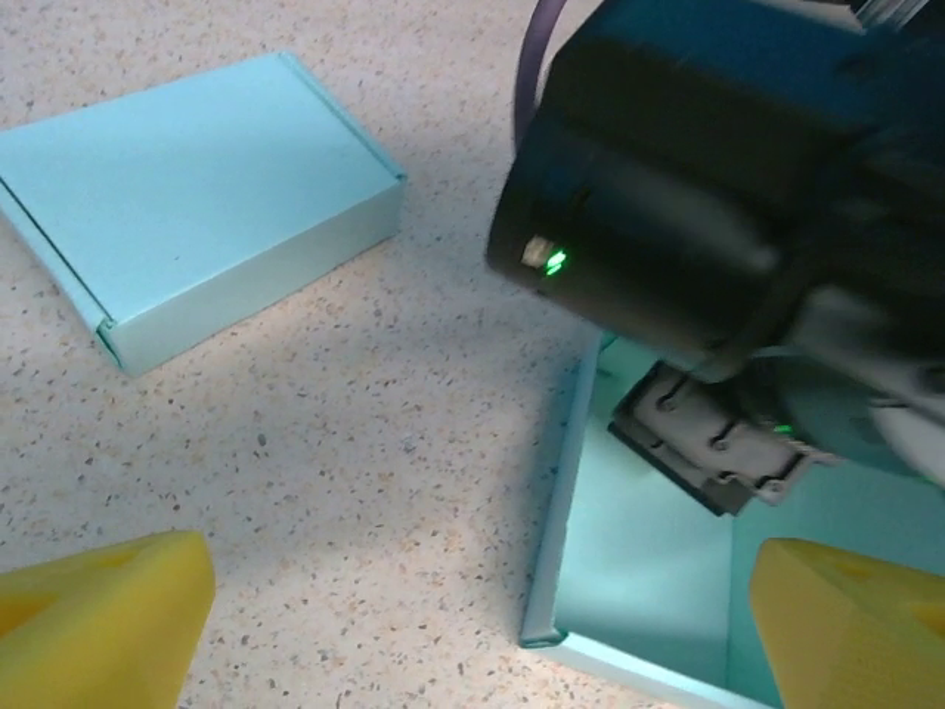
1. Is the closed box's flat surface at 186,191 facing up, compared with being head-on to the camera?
Yep
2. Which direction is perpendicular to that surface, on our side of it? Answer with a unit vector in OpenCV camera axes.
(0.29, -0.44, -0.85)
